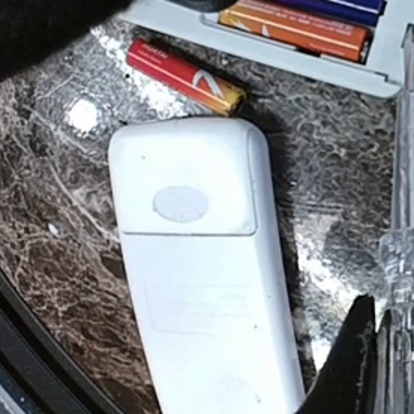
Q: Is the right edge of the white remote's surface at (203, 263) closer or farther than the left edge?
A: Closer
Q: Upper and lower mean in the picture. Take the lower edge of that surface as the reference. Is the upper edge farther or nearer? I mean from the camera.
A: Nearer
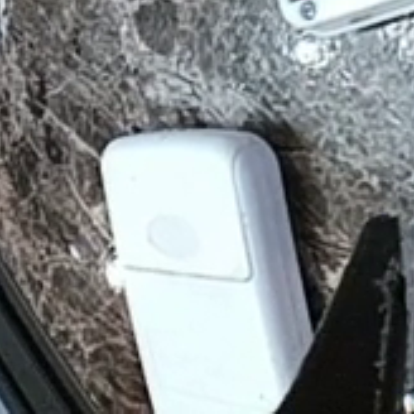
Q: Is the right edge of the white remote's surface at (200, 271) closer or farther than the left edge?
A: Closer
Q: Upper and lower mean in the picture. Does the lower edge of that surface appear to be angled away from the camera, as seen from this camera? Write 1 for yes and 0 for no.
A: 1
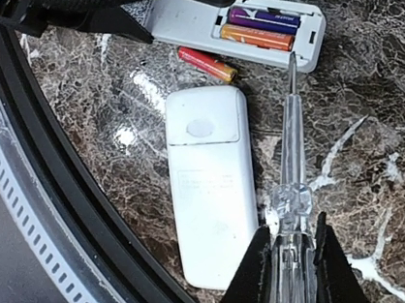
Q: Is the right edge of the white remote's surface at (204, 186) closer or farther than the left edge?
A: Closer
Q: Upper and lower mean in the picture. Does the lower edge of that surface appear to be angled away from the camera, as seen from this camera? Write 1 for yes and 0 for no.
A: 1
